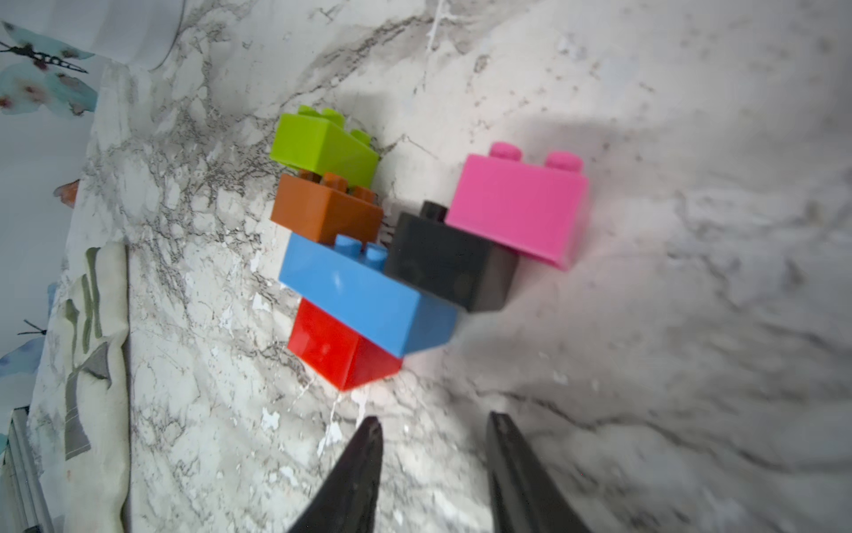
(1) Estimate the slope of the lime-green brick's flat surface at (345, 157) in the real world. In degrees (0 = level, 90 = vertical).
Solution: 87°
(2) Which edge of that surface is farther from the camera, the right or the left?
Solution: right
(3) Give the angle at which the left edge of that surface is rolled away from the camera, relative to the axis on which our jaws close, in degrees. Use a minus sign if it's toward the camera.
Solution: -52
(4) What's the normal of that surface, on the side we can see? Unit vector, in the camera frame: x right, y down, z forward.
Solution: x=0.78, y=0.33, z=-0.54
